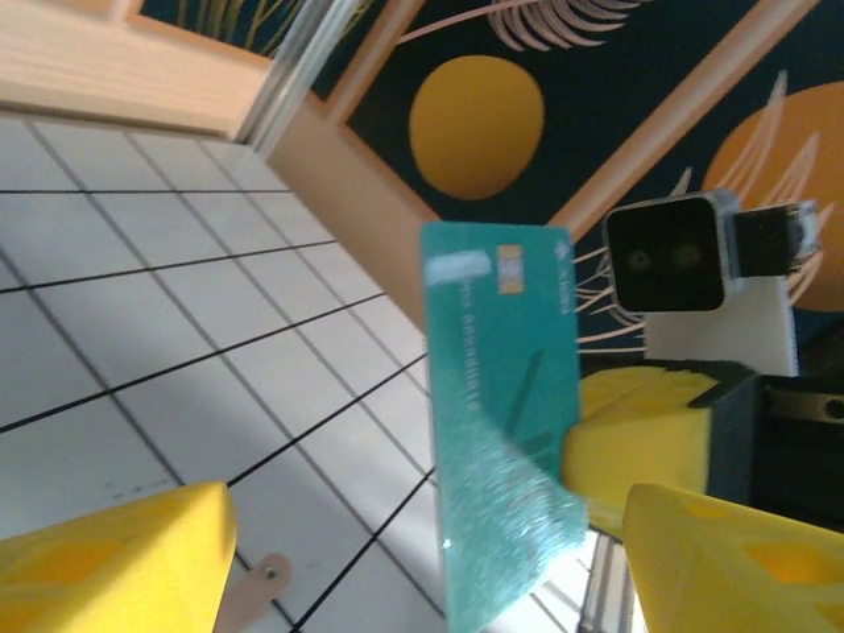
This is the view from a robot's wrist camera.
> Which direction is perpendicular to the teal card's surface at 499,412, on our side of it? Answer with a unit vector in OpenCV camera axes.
x=0.66, y=0.01, z=-0.75
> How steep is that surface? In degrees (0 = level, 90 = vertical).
43°
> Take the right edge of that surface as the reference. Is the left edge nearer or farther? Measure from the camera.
nearer
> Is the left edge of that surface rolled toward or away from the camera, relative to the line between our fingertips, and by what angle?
41° toward
